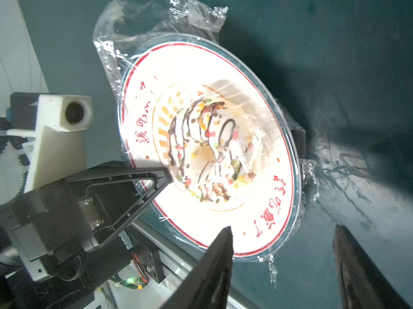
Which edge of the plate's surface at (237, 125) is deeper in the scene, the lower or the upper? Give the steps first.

Normal (right, down, forward): x=-0.71, y=0.38, z=-0.60
Result: Lower.

